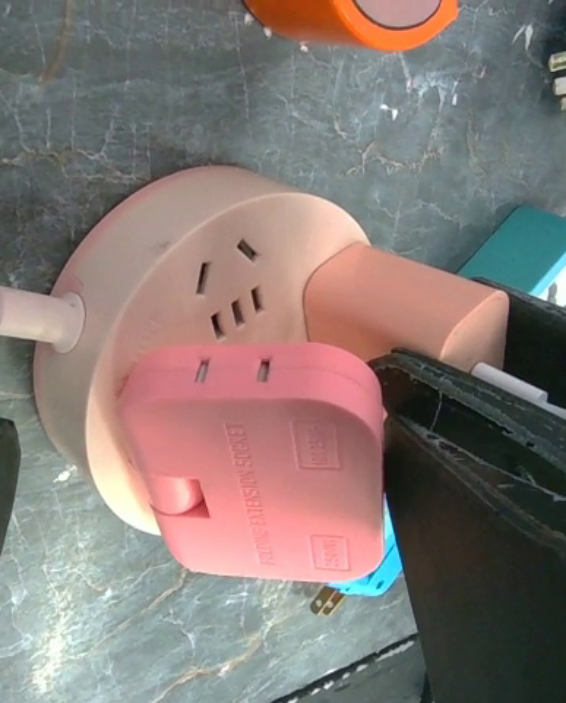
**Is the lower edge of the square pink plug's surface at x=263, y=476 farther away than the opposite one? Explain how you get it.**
Normal (right, down, forward): (-0.13, 0.57, -0.81)
Result: Yes.

